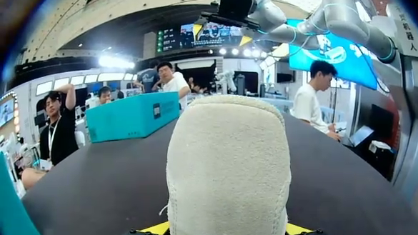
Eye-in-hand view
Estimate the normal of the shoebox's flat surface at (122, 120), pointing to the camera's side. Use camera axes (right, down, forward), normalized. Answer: [-0.12, 0.19, -0.97]
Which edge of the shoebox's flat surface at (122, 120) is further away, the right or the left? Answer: the left edge
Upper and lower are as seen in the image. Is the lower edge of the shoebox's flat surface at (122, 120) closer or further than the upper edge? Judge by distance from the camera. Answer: further
